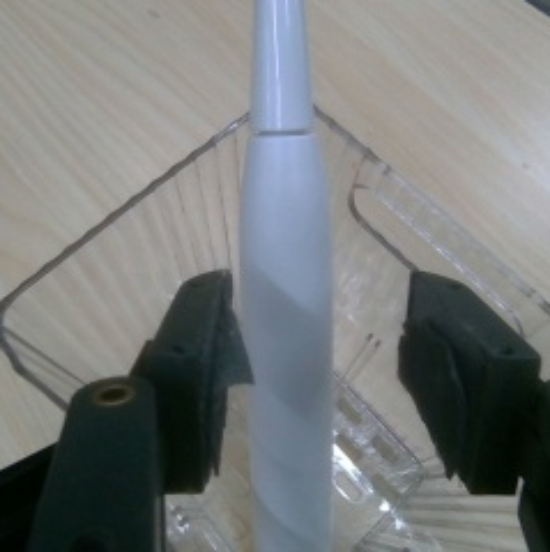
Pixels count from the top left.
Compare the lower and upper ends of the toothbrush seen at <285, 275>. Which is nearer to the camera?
upper

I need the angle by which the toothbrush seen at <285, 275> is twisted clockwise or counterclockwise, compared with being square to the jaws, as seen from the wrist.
3° CCW

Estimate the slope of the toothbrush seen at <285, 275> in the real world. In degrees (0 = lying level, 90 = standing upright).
39°

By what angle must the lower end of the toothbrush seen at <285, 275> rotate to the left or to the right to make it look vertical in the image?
turn it 2° left

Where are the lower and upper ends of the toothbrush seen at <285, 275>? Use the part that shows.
<294, 551> and <276, 0>

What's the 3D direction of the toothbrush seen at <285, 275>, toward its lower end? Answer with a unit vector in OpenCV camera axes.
[0.04, 0.97, 0.23]

